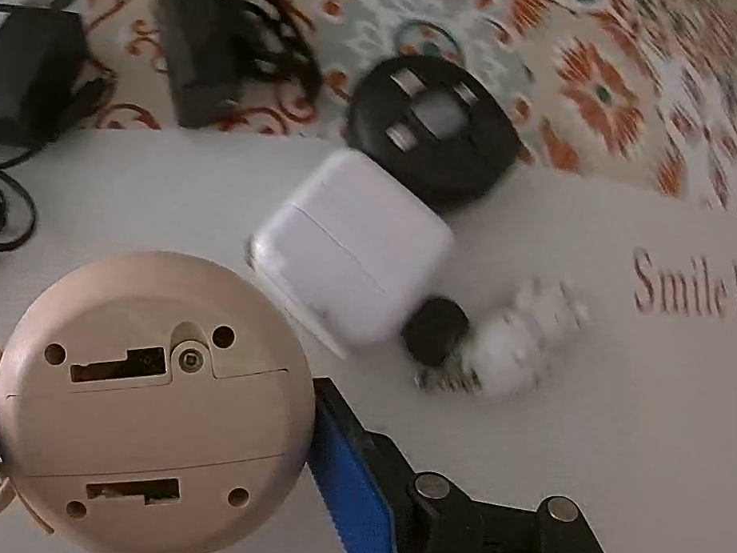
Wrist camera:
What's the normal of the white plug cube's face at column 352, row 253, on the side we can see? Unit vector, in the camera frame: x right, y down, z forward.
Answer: (0.18, -0.22, -0.96)
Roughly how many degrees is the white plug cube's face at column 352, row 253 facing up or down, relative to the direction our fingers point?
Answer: up by 30°
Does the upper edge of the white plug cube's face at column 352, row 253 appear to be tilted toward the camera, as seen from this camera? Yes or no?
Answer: no
